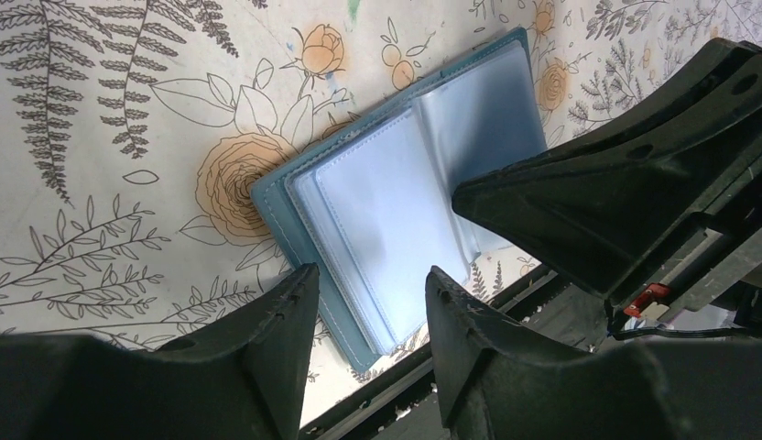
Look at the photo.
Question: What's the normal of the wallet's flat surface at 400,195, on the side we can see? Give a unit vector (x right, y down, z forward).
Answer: [0.58, 0.20, -0.79]

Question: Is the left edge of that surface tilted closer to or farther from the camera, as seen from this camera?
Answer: closer to the camera

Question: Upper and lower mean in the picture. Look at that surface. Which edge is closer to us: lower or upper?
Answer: the upper edge

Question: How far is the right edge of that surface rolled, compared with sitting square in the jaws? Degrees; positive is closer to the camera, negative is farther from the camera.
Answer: -35

